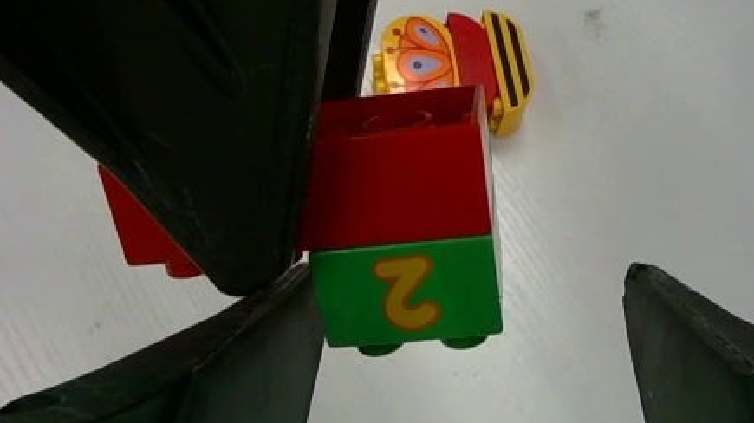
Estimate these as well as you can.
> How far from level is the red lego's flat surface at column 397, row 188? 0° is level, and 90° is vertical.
38 deg
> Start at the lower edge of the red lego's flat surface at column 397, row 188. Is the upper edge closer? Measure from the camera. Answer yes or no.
yes
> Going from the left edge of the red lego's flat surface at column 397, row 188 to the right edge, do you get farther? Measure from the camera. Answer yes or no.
no
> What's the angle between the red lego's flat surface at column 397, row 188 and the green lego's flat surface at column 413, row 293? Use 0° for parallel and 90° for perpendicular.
7 deg
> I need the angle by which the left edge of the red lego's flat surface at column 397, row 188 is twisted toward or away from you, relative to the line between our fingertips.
4 deg away from me
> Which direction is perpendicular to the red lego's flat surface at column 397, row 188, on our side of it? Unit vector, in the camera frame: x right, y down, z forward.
[-0.22, 0.27, -0.94]
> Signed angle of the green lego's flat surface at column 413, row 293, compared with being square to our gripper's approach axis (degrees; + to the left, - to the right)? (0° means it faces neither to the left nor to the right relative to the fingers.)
3
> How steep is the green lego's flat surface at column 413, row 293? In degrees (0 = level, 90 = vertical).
43 deg
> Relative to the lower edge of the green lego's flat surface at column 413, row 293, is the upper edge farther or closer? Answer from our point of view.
closer
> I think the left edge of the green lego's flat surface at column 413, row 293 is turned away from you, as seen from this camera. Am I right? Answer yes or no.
yes
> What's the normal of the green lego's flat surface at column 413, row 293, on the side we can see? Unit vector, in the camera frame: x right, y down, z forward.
[-0.18, 0.38, -0.91]
